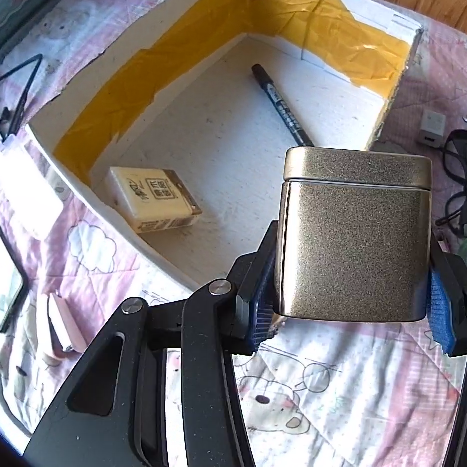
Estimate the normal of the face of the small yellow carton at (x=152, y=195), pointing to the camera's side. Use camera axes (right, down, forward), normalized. (0.54, -0.63, -0.56)
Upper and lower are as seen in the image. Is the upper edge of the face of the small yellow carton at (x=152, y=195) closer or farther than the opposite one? Farther
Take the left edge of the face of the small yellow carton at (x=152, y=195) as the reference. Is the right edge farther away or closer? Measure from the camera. Farther away
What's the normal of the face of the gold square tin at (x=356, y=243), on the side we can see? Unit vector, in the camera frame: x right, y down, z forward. (-0.34, 0.03, -0.94)
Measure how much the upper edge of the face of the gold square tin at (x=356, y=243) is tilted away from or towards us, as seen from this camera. 4 degrees towards us
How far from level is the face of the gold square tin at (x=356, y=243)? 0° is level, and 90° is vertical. 23 degrees
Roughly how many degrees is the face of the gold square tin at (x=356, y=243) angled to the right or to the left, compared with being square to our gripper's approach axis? 1 degree to the right
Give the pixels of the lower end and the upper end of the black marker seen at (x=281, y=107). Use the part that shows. (x=308, y=149) and (x=254, y=64)
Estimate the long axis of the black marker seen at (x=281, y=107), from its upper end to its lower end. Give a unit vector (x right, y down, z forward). (0.42, 0.85, -0.30)
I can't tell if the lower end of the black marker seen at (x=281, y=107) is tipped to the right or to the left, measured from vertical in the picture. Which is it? To the right
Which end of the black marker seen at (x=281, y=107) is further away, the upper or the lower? The upper end
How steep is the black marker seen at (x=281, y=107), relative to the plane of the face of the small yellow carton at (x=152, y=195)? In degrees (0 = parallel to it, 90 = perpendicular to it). 8 degrees
